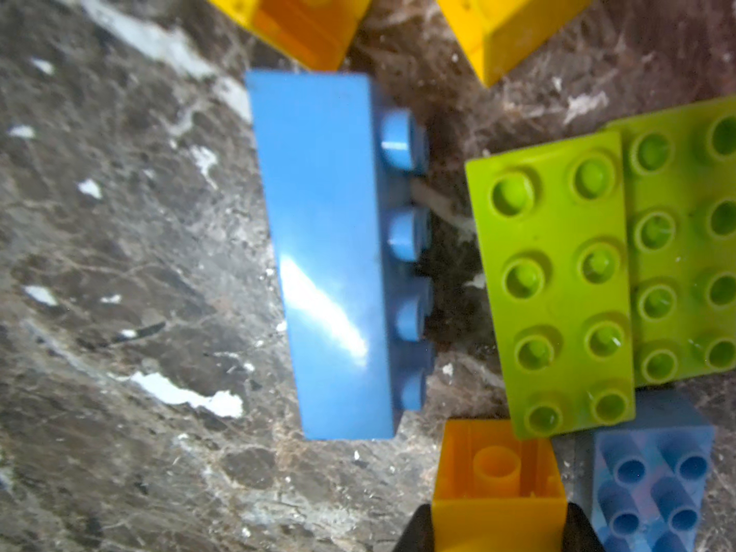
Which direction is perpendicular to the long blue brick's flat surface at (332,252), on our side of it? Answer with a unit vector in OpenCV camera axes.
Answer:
(-0.29, 0.22, -0.93)
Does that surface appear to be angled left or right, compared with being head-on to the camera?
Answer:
left
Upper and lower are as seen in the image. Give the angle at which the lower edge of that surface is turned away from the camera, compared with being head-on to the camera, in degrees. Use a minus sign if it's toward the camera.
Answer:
10
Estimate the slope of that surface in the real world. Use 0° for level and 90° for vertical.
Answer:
1°
